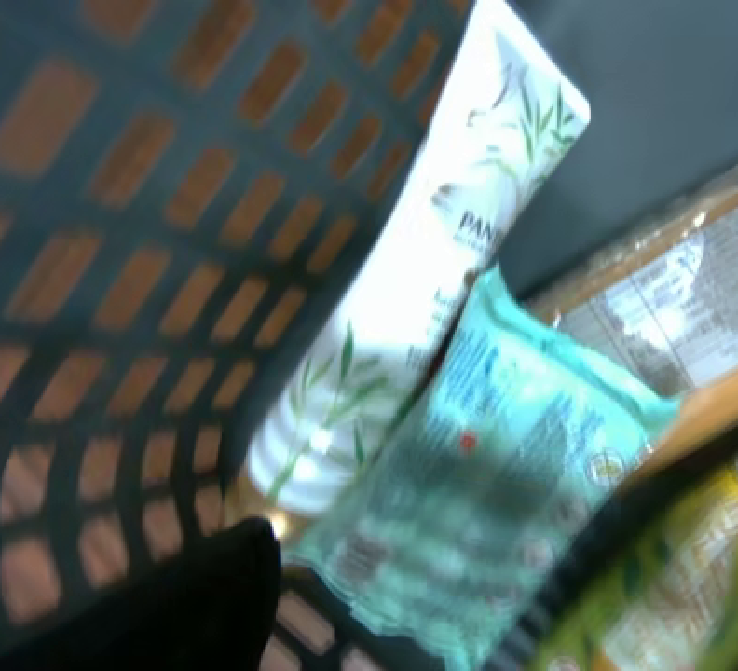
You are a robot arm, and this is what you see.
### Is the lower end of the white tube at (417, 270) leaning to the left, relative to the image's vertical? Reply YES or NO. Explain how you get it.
Ends: lower (280, 507); upper (555, 37)
Result: YES

